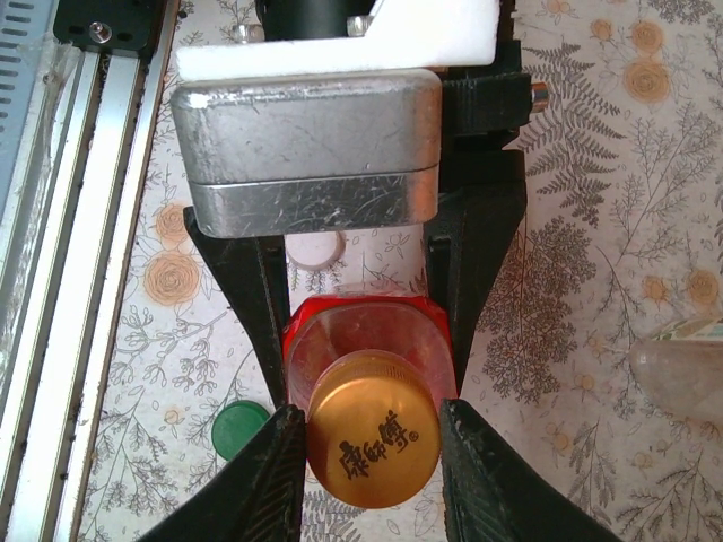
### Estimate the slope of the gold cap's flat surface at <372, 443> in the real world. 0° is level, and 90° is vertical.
10 degrees.

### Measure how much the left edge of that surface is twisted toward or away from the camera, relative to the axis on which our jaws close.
0 degrees.

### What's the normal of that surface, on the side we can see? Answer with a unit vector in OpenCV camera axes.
(-0.01, 0.01, -1.00)

